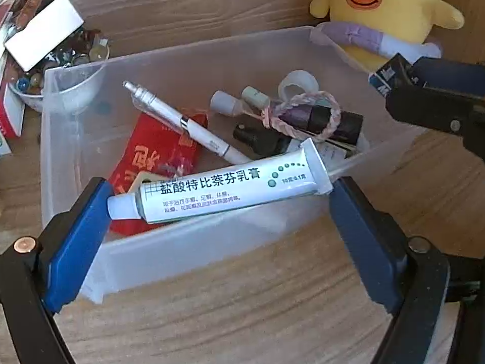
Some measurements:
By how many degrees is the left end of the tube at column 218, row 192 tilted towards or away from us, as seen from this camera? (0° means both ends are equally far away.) towards by 8 degrees
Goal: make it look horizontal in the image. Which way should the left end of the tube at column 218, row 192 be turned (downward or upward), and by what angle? turn it up by 11 degrees
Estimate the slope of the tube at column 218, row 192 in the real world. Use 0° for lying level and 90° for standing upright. 2 degrees
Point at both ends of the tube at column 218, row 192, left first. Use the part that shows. column 108, row 209 and column 327, row 166
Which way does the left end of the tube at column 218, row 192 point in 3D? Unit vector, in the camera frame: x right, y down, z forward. [-0.96, 0.20, -0.20]
